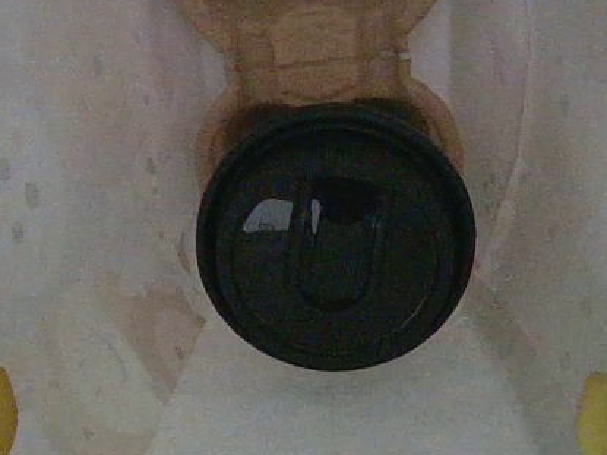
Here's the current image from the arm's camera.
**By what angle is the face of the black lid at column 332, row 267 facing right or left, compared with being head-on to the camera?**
1° left

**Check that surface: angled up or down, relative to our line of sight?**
down

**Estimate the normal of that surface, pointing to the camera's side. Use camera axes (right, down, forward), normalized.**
[-0.06, 0.31, -0.95]

